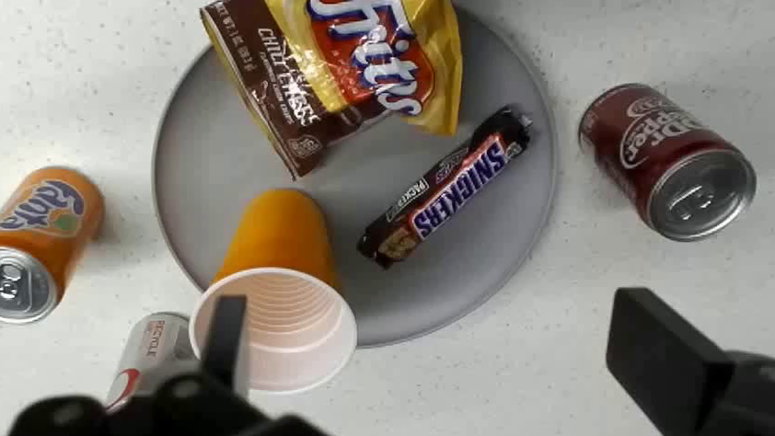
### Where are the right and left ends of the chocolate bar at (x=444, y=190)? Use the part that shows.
(x=525, y=115) and (x=369, y=261)

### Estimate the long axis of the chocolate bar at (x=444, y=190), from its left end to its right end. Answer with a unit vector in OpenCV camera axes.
x=0.69, y=-0.66, z=-0.30

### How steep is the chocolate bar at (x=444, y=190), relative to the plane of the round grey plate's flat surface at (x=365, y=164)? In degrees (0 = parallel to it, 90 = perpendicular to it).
1 degree

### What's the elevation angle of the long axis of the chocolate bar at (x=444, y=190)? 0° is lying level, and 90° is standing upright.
1 degree

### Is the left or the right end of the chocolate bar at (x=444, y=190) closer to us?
Right

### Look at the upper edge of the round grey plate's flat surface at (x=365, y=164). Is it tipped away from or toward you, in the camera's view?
Toward

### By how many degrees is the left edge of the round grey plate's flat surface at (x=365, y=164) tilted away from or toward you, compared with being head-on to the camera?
Toward by 5 degrees

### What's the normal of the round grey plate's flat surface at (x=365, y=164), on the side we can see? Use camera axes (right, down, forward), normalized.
x=0.11, y=0.49, z=-0.87

